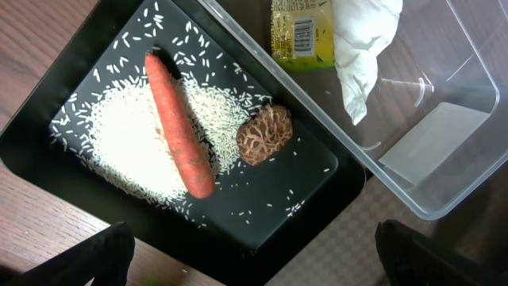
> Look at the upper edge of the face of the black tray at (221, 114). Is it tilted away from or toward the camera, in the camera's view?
Toward
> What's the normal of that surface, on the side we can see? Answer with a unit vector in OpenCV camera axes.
[0.18, 0.34, -0.92]
